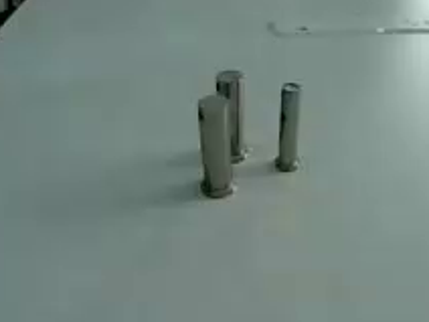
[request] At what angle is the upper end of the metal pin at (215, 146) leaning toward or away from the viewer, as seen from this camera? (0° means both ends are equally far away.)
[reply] Toward by 31°
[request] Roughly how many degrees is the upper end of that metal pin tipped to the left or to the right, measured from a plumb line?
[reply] 0°
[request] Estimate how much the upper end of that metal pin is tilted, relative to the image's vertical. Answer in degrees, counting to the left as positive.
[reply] 4
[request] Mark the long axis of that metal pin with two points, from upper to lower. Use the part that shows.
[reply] (212, 95) and (219, 197)
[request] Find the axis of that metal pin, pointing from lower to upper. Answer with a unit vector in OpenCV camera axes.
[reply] [-0.08, -0.84, -0.54]
